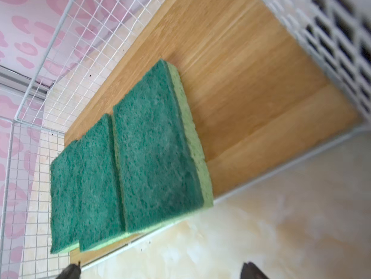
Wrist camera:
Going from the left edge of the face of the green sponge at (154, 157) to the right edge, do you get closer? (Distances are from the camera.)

Yes.

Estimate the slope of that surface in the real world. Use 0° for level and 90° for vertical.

2°.

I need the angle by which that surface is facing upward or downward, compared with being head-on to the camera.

13° up.

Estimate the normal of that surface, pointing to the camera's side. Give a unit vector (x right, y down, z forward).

x=-0.59, y=-0.22, z=-0.77

